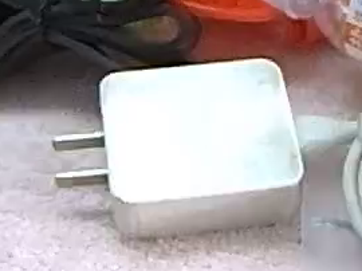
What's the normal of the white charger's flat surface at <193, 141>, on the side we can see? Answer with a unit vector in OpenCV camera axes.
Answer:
x=-0.01, y=-0.48, z=-0.88
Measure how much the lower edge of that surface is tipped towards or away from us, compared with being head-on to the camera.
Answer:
Towards by 28°.
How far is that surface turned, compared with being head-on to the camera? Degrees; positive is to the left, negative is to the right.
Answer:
0
